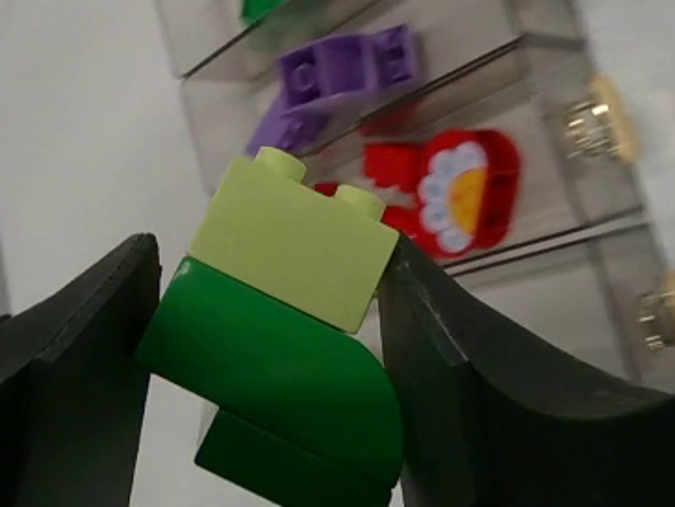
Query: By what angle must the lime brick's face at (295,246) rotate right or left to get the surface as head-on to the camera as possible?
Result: turn it 7° left
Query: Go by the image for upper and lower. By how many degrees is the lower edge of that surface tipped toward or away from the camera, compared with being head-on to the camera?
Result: 17° toward the camera
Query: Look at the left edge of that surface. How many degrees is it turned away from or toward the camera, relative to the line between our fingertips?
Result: 7° toward the camera
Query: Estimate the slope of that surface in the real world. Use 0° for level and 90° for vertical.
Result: 56°
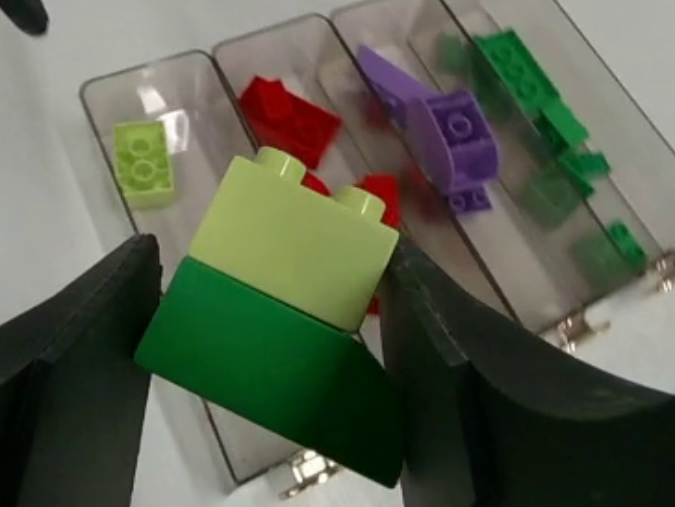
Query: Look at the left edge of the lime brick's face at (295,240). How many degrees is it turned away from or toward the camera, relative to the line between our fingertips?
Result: 5° toward the camera
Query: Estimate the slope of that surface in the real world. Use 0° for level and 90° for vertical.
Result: 15°
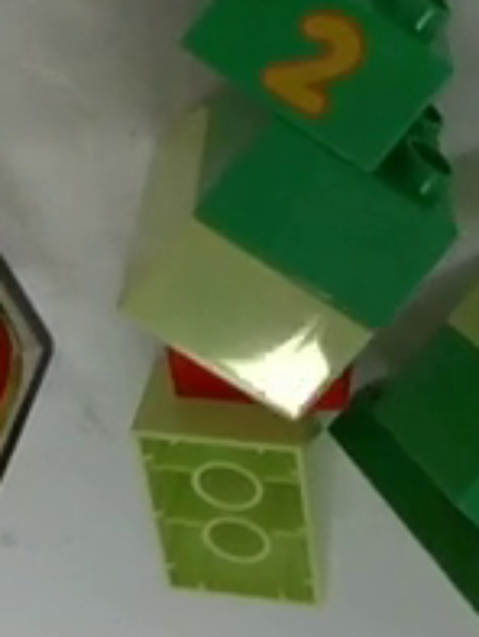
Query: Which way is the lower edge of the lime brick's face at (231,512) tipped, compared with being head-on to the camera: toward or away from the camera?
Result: away from the camera
